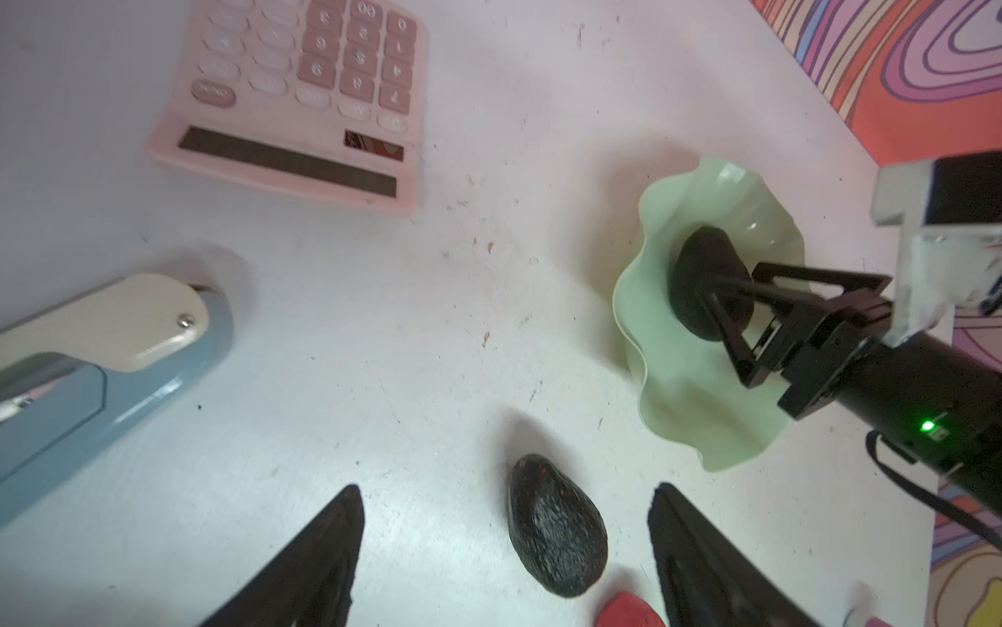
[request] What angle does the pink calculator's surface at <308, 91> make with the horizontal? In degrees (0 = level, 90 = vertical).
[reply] 8°
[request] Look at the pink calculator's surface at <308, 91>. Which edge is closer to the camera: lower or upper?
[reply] The lower edge
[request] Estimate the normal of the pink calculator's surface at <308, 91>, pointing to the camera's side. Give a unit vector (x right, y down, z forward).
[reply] [0.41, -0.19, -0.89]
